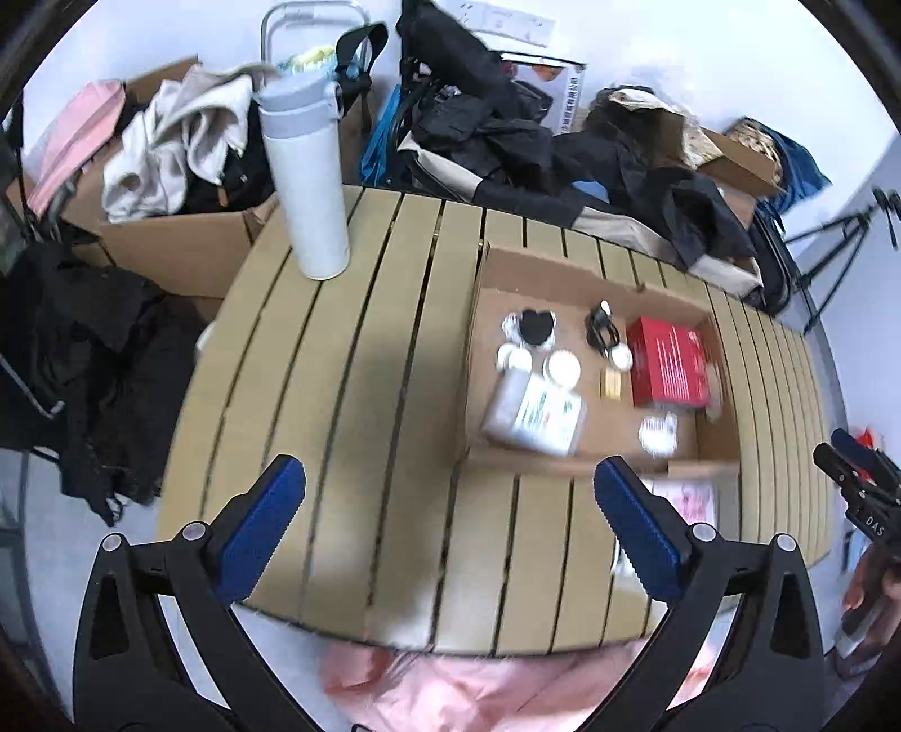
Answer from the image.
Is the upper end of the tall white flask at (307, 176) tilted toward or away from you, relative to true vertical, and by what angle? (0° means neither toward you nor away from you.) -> away from me by 1°
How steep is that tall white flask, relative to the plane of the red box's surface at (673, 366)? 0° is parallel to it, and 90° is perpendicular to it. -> 88°
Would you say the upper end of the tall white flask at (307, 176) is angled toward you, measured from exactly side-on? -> yes
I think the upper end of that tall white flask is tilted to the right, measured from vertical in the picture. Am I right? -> no
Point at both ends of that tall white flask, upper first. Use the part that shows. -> (293, 75) and (329, 278)
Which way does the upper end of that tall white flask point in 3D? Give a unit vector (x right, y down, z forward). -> (0.13, -0.41, -0.90)
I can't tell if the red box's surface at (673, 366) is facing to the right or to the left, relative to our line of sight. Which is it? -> to the right
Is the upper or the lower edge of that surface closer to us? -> the lower edge
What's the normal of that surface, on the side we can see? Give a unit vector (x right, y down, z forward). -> (0.12, -0.38, -0.92)
